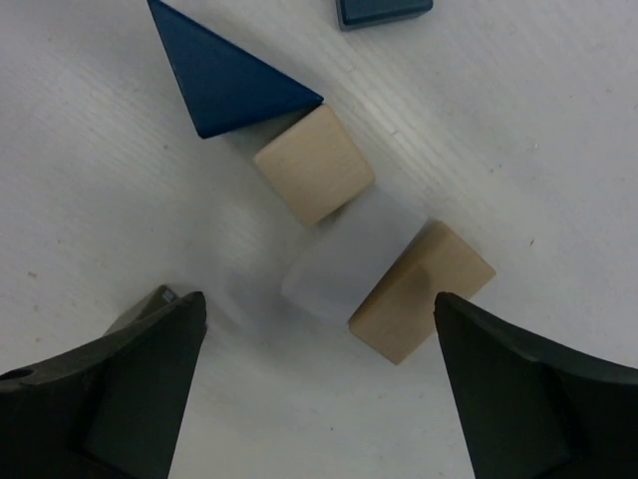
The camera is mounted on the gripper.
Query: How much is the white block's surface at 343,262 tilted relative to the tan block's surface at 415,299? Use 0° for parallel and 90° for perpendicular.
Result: 11°
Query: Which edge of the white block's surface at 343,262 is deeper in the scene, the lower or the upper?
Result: Lower
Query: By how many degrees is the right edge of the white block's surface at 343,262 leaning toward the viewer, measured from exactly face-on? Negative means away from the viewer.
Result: 3
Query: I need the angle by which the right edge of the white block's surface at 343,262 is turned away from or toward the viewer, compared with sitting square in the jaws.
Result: Toward by 5°
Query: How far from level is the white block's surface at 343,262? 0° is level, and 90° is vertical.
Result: 11°
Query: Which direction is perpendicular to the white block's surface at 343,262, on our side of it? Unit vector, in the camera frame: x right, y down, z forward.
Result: (-0.10, 0.26, -0.96)
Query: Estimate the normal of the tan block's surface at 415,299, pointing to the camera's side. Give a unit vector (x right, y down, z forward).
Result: (0.02, 0.40, -0.92)
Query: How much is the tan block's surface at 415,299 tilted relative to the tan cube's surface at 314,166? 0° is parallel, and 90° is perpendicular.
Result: 4°
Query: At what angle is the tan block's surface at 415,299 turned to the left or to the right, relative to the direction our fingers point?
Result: Right by 2°
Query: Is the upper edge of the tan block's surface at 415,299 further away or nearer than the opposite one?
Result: Nearer
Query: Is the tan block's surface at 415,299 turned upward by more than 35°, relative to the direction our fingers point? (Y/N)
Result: N
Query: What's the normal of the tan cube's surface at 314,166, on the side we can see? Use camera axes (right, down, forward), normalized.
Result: (0.08, 0.37, -0.93)
